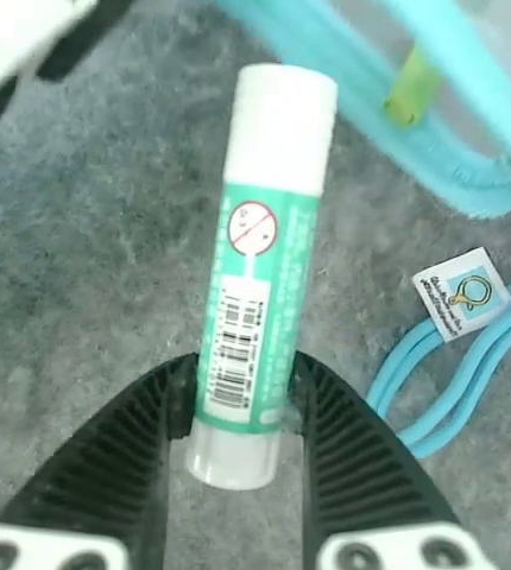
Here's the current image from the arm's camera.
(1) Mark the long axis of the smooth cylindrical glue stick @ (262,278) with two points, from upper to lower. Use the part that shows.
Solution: (293,66) and (231,489)
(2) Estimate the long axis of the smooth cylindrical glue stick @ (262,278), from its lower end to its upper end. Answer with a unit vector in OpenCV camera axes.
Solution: x=0.14, y=-0.98, z=-0.15
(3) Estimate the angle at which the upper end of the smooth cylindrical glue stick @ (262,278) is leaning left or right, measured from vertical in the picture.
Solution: 8° right
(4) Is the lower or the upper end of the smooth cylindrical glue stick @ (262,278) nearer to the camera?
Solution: the upper end
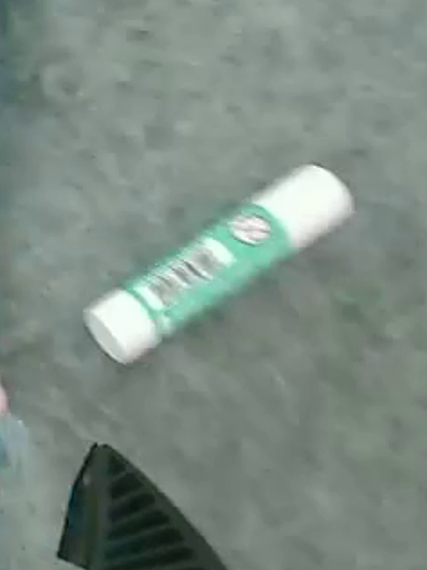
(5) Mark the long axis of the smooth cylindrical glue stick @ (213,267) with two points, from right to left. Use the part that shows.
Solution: (340,180) and (99,345)
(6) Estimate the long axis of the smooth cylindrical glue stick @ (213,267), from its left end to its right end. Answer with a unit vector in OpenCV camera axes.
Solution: x=0.74, y=-0.54, z=0.41
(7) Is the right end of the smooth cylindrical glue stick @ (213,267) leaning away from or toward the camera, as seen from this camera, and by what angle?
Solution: 25° away from the camera
